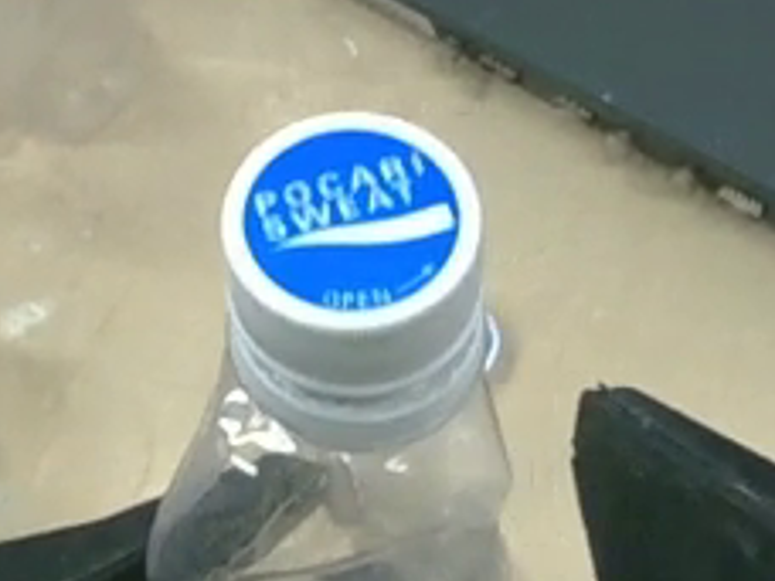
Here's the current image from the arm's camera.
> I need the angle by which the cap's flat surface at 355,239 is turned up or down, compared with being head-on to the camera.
30 deg up
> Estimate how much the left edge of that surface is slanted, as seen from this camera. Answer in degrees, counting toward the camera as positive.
-4
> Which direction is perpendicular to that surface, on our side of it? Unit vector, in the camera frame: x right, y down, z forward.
[-0.05, -0.47, -0.88]
